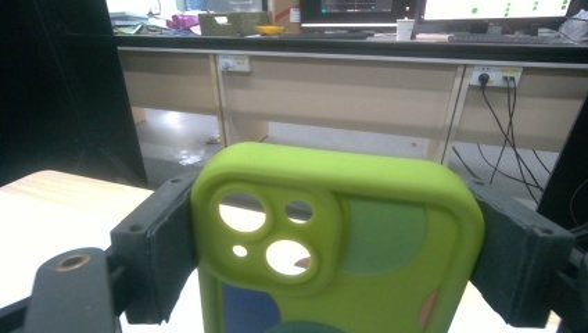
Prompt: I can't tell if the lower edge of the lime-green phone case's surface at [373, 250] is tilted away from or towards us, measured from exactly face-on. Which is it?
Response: away from us

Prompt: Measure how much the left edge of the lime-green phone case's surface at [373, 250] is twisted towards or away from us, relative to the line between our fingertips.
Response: 6 degrees away from us

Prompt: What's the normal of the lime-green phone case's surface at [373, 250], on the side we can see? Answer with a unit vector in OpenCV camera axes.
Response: (-0.11, 0.30, -0.95)

